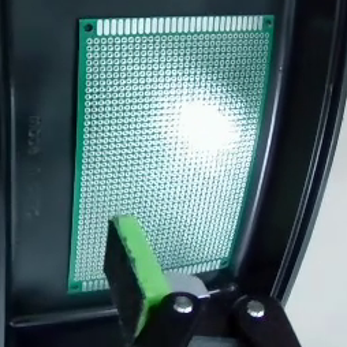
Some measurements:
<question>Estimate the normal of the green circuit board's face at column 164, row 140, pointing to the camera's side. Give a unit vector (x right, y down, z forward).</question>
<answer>x=0.40, y=0.48, z=-0.78</answer>
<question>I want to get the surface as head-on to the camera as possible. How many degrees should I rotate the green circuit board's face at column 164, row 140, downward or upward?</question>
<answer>turn it up by 27°</answer>
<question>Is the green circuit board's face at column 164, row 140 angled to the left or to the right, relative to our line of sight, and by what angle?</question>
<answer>right by 25°</answer>
